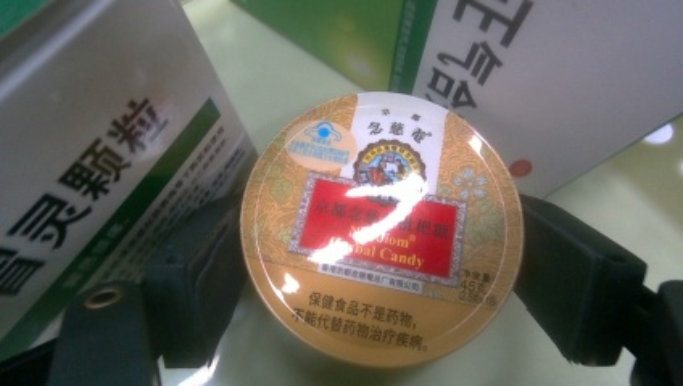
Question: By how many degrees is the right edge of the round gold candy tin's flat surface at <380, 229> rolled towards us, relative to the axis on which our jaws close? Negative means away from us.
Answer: 1

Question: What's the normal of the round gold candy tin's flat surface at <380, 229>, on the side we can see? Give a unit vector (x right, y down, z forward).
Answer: x=-0.02, y=-0.23, z=-0.97

